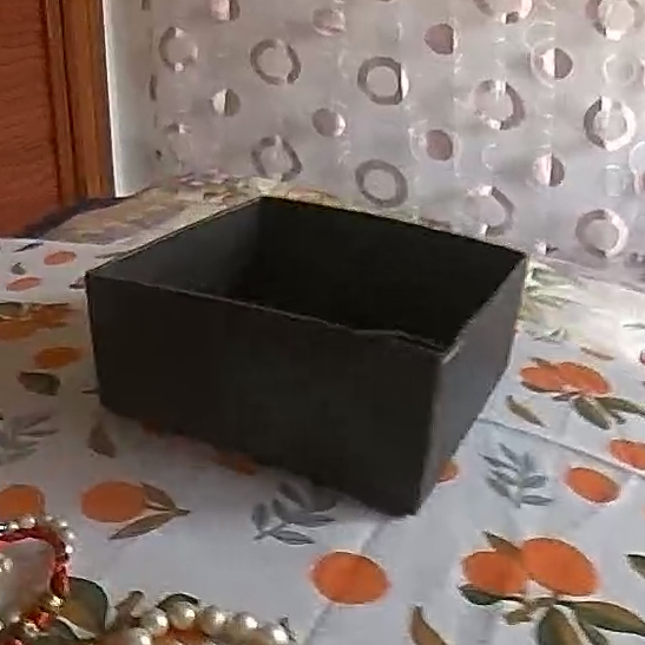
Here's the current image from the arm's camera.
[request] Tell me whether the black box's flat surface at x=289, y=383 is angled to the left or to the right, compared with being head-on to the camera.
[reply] to the left
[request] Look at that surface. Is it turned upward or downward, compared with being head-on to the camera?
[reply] downward
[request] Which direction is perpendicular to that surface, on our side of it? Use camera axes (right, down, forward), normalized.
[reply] x=-0.43, y=0.35, z=-0.83
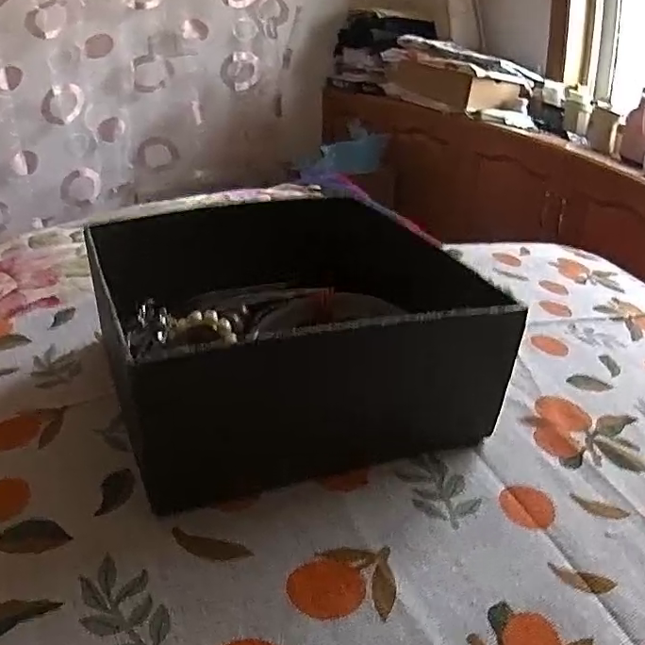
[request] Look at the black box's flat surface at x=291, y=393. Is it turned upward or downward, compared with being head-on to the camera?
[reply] downward
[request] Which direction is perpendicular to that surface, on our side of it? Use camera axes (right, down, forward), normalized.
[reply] x=0.40, y=0.46, z=-0.79
